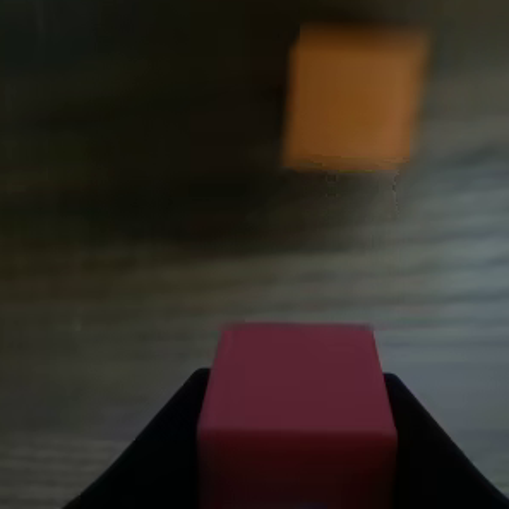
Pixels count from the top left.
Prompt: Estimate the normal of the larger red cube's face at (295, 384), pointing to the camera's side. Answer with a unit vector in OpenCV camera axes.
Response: x=0.05, y=-0.89, z=-0.46

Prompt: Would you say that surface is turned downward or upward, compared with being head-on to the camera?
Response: upward

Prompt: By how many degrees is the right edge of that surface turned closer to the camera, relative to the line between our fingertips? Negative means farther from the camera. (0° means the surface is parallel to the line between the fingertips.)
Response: -5

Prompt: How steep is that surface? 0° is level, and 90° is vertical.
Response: 84 deg

